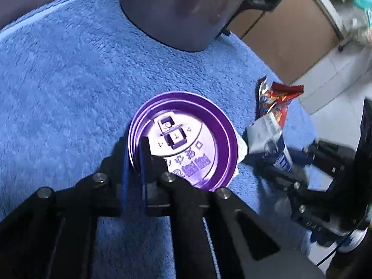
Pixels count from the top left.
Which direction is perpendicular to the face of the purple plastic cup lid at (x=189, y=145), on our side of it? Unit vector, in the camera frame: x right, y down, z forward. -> [0.40, -0.22, -0.89]
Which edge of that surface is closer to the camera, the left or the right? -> the left edge
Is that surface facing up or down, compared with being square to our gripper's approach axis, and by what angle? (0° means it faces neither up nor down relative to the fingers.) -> 42 deg up
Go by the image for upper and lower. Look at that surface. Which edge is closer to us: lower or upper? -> the lower edge
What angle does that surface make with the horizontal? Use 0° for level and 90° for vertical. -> 11 deg
